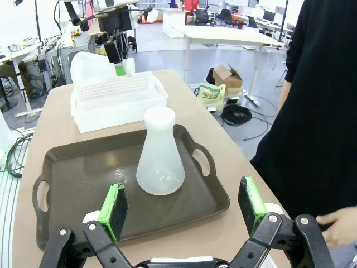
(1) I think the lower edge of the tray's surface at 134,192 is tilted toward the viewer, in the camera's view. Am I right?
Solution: Yes
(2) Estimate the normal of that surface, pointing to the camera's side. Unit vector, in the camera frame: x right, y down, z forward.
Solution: [0.05, -0.77, -0.64]
